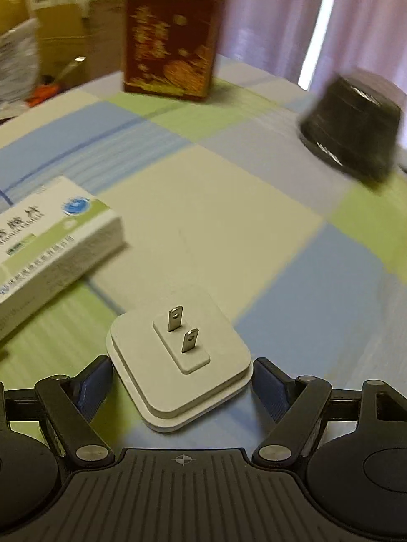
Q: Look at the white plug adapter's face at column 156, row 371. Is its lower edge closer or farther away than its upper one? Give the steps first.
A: Normal (right, down, forward): [0.07, -0.58, -0.81]
Result: Closer
